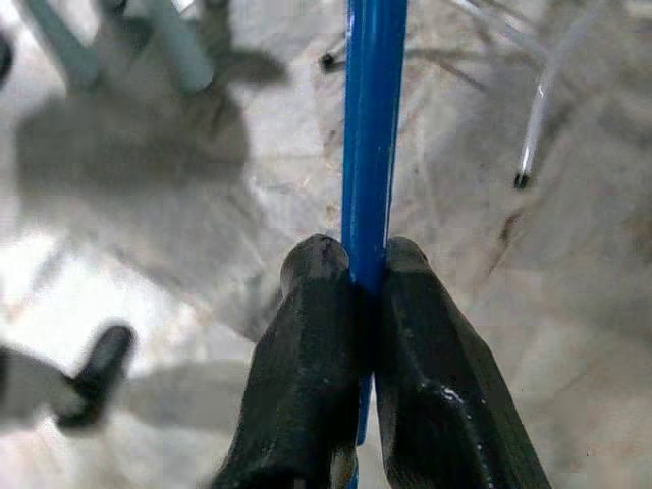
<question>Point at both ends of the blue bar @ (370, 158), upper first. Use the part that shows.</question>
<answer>(377, 0) and (362, 296)</answer>
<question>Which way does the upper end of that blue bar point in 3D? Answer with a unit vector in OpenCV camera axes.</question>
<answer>[0.02, -0.95, -0.30]</answer>
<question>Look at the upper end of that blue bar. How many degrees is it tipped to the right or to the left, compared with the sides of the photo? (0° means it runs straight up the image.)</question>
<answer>3 degrees to the right.</answer>
